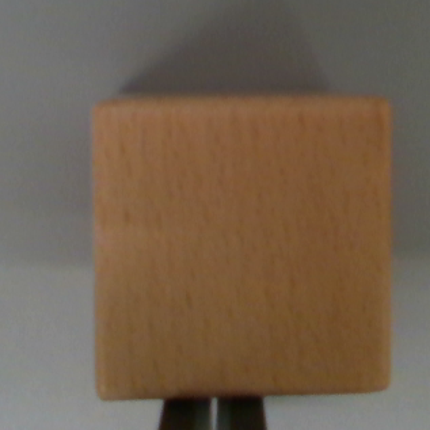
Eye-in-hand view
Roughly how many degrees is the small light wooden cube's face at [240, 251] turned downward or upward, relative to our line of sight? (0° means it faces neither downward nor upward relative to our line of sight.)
Down by 13 degrees.

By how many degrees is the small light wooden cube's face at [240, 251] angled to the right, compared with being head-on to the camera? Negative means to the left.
2

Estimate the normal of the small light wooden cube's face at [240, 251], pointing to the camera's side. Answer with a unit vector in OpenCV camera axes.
(0.00, 0.18, -0.98)

